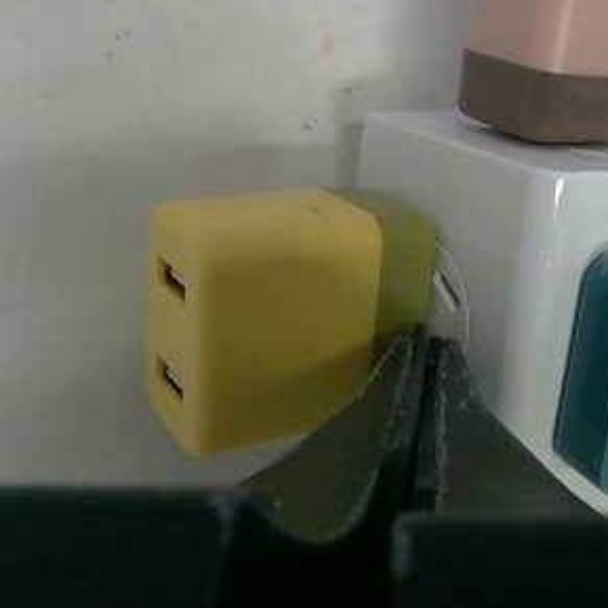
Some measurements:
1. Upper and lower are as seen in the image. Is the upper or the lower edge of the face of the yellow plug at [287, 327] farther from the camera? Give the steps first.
Normal (right, down, forward): x=0.39, y=0.28, z=-0.88
Result: lower
